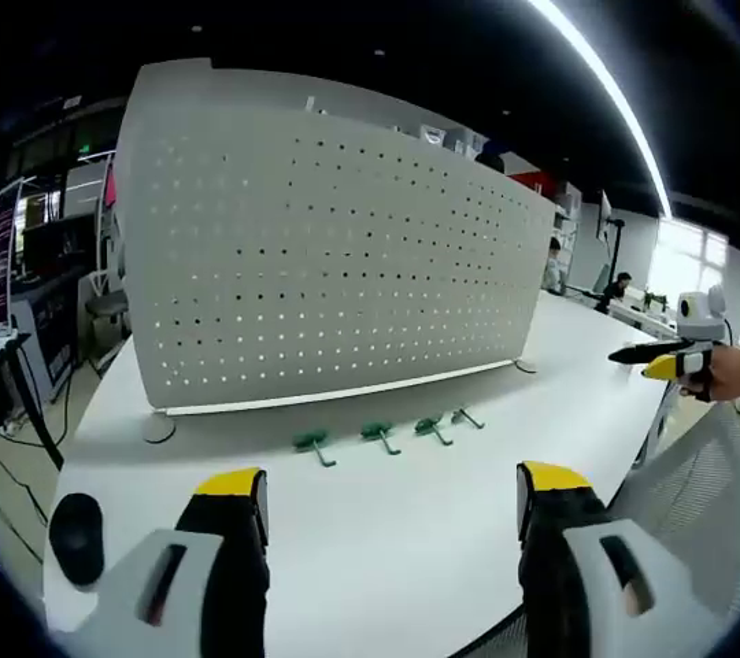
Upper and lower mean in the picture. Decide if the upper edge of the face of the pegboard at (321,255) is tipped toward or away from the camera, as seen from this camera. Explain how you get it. Normal (right, down, forward): x=0.43, y=0.36, z=-0.83
Result: toward
